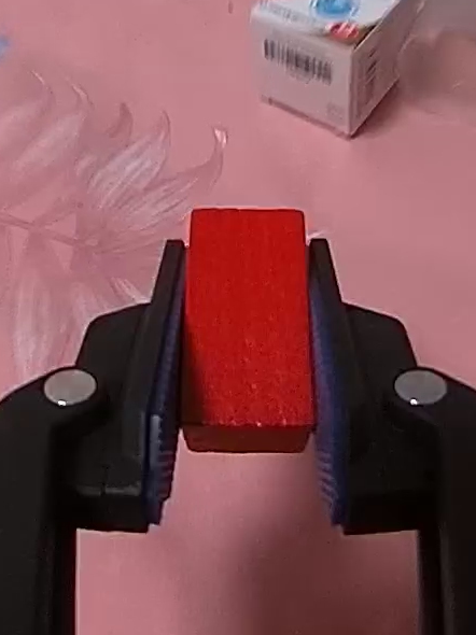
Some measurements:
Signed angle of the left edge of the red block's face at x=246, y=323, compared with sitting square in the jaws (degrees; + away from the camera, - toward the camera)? 0
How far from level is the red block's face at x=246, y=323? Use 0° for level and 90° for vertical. 7 deg
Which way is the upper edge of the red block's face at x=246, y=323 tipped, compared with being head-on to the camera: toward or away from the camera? away
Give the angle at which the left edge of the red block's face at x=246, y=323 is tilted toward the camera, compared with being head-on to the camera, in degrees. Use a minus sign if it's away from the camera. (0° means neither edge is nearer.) 0
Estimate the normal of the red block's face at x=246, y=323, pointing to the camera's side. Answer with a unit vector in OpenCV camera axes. x=-0.01, y=-0.36, z=-0.93
